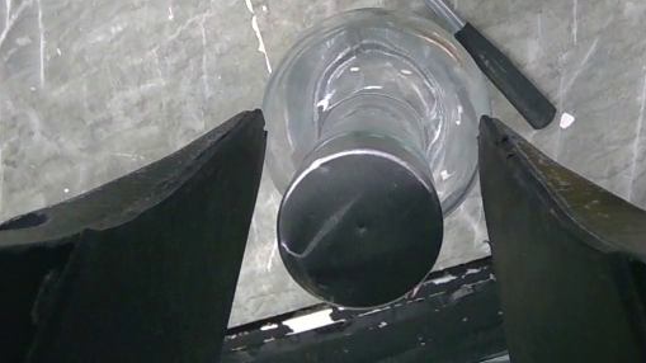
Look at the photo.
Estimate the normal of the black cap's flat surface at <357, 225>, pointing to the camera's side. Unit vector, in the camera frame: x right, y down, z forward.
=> x=-0.11, y=0.25, z=-0.96
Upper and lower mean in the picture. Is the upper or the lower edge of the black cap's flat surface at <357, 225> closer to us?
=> Upper
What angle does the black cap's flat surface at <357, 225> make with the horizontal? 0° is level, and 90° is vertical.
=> 2 deg
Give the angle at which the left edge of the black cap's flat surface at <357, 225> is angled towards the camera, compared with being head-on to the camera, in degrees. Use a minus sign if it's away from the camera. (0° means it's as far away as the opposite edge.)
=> -3
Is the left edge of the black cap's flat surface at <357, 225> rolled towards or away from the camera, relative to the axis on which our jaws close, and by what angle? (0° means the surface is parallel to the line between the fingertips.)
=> Towards by 1 deg
